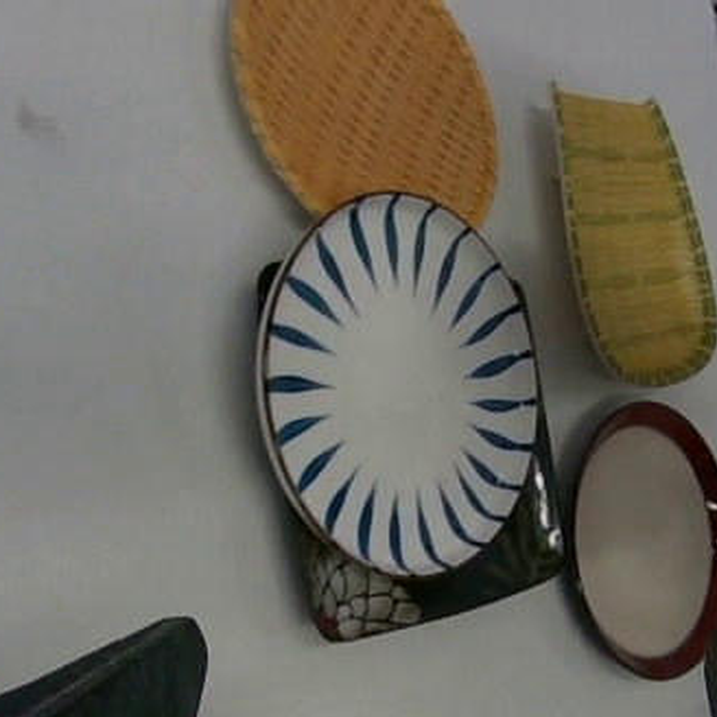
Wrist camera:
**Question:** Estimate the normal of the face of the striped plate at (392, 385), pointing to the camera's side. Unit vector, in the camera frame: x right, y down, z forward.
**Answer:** (0.67, -0.10, -0.74)

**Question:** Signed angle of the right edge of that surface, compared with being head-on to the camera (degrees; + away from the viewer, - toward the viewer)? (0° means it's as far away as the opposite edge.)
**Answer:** 44

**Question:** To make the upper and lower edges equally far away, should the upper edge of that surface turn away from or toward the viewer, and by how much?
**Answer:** Turn it toward the viewer by 6 deg.

